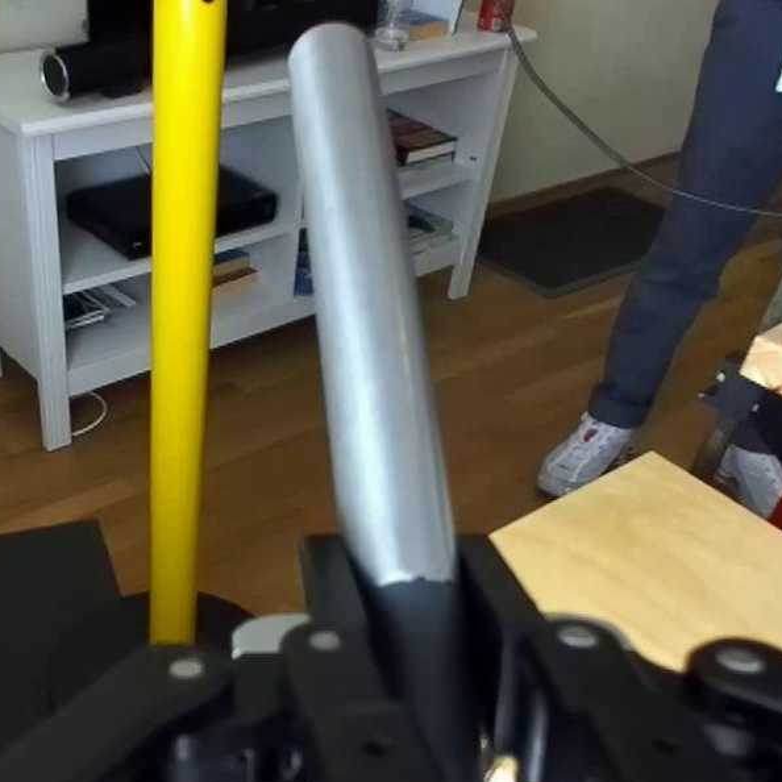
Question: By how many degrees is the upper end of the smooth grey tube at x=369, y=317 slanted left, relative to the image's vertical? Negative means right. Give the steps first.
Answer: Ends: upper x=331, y=23; lower x=404, y=586
Result: 7

